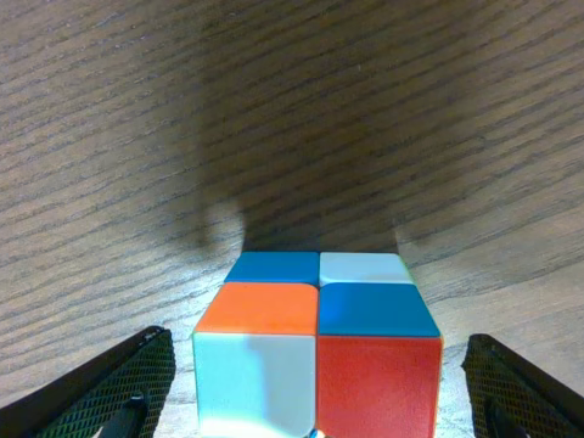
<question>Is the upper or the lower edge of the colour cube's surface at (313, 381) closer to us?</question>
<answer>the upper edge</answer>
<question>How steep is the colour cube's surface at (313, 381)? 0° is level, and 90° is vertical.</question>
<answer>6 degrees</answer>
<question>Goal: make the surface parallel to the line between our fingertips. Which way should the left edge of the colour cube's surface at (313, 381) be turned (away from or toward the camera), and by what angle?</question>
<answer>turn it toward the camera by 1 degree</answer>
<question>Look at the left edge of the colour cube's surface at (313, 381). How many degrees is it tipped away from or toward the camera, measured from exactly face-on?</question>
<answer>away from the camera by 2 degrees</answer>
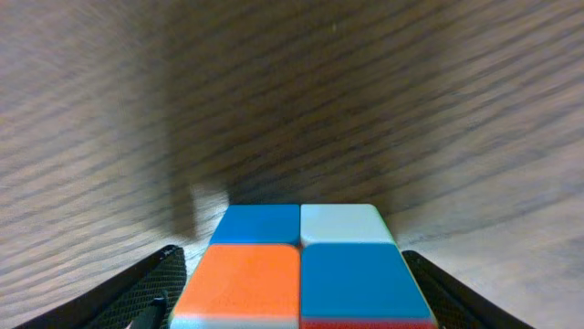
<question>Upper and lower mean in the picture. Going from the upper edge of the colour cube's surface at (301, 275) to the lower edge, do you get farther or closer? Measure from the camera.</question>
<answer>closer</answer>
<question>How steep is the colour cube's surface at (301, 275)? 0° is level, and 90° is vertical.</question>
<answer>89 degrees</answer>
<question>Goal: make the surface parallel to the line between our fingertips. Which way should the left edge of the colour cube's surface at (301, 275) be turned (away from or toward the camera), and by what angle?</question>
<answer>turn it toward the camera by 1 degree</answer>
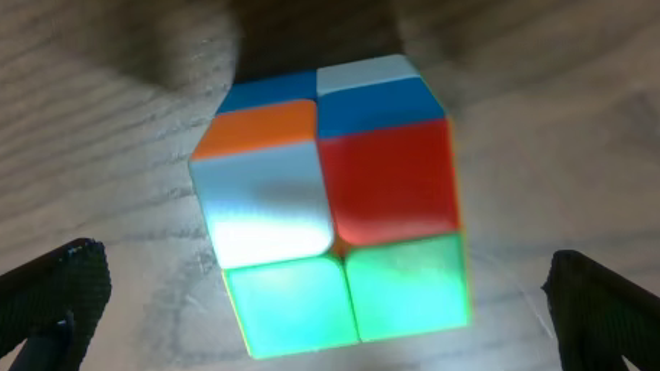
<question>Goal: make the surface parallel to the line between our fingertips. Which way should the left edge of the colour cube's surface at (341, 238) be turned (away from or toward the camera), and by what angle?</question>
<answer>turn it away from the camera by 1 degree</answer>
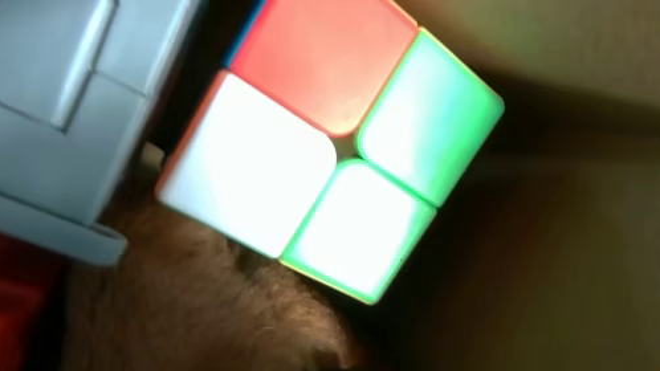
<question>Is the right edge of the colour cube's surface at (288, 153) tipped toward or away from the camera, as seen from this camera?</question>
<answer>away from the camera</answer>
